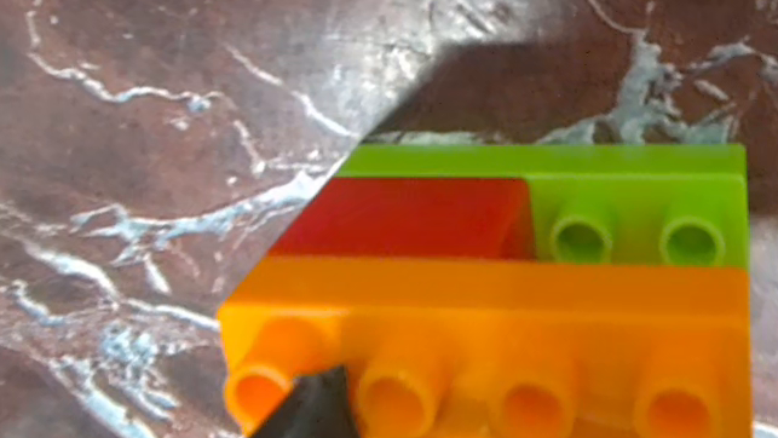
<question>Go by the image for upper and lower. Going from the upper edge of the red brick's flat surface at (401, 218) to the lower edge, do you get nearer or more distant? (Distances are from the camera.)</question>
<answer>Nearer.</answer>
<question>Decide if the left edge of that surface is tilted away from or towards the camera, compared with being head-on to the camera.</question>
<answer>Away from the camera.</answer>
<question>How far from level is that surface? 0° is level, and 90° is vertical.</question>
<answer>89 degrees.</answer>
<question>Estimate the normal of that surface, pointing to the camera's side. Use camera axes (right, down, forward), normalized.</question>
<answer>(-0.16, -0.86, -0.48)</answer>
